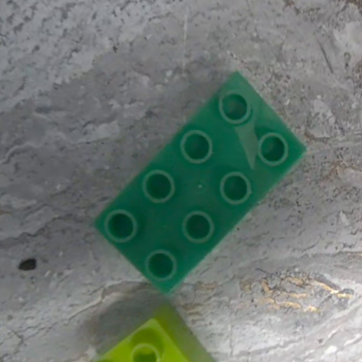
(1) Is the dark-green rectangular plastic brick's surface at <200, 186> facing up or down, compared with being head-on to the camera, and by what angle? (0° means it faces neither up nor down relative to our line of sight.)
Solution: down by 1 deg
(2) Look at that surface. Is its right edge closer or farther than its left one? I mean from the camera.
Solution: closer
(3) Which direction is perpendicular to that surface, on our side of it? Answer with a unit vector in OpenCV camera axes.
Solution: (-0.21, 0.00, -0.98)
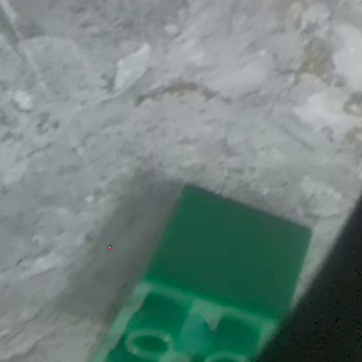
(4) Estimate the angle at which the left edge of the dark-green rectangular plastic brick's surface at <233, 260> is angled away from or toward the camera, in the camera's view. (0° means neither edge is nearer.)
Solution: toward by 17 deg
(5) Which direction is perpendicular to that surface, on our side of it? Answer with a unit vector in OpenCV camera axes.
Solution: (0.23, -0.45, -0.86)
